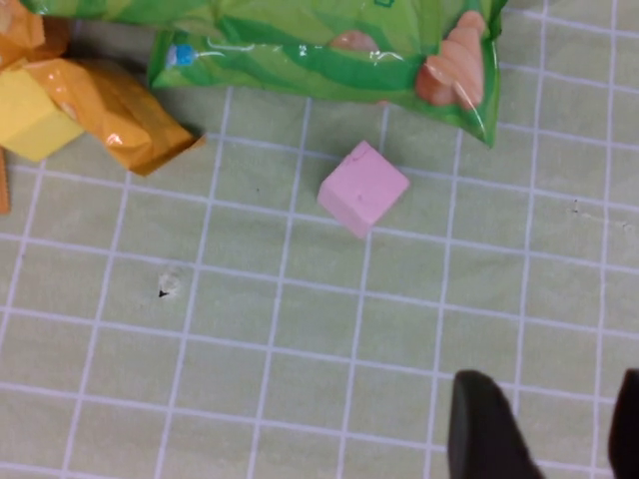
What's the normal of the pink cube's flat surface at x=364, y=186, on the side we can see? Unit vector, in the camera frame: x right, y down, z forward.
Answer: [0.09, -0.22, -0.97]
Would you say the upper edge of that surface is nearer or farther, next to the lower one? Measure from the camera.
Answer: farther
